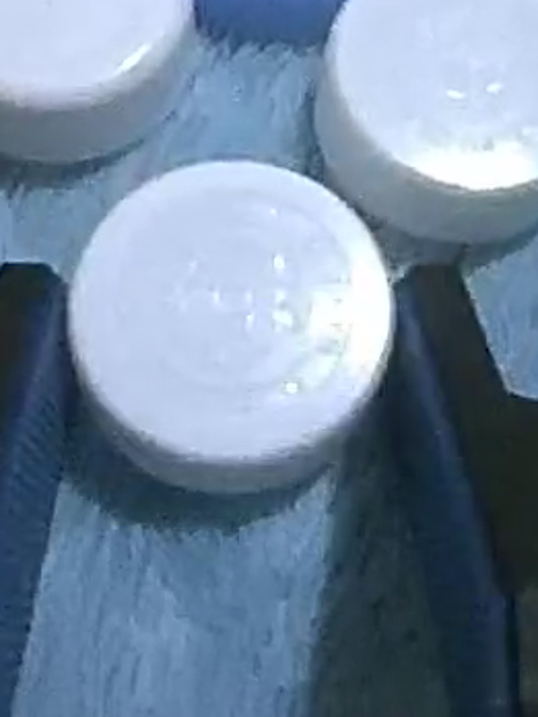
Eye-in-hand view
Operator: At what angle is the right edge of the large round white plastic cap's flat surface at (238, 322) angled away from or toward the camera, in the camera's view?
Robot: 0°
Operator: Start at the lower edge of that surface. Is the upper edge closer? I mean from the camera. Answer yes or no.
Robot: no
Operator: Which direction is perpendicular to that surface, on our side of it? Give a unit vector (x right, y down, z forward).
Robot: x=0.03, y=-0.29, z=-0.96
